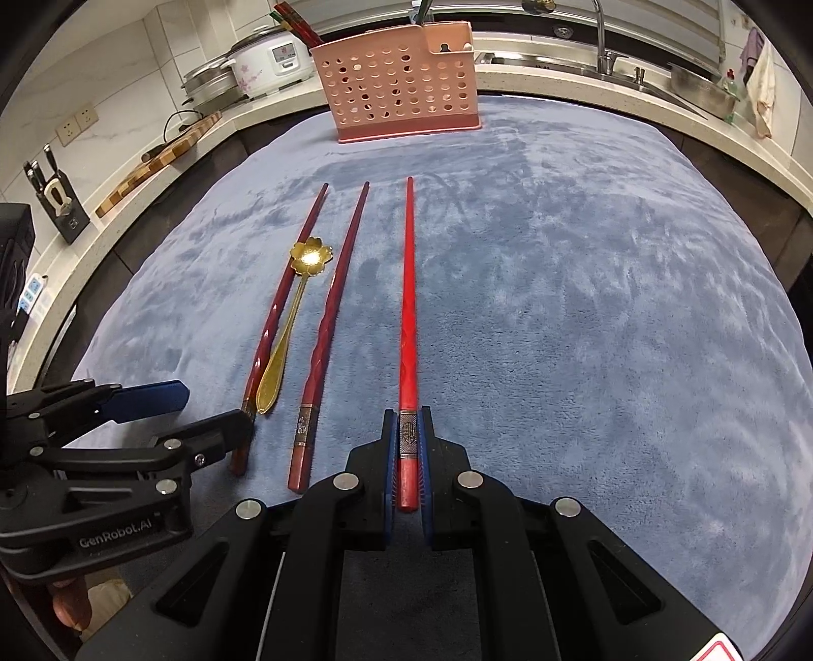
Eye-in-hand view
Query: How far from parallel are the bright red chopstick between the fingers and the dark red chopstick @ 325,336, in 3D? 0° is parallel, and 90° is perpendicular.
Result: 3°
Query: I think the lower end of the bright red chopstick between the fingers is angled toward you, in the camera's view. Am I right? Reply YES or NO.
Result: YES
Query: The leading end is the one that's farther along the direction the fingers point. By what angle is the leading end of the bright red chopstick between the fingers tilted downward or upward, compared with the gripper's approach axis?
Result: up by 38°
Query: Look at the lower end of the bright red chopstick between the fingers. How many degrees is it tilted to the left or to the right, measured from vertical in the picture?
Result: left by 1°
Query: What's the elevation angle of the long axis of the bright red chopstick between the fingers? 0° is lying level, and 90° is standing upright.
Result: 3°
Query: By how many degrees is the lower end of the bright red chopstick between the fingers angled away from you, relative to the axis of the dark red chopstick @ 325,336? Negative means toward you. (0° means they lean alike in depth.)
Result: -2
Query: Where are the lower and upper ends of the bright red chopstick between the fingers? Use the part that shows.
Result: 406,511 and 410,177
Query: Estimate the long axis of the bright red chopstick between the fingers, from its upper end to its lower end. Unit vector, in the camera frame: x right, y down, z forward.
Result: [-0.01, 0.78, -0.63]
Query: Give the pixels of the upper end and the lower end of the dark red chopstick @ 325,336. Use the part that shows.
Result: 367,182 and 297,492
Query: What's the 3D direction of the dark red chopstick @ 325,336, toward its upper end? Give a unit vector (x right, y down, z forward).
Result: [0.04, -0.80, 0.59]
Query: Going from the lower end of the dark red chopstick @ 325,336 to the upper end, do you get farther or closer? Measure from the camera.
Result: farther
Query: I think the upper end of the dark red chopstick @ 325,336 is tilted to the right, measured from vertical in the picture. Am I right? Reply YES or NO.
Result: YES
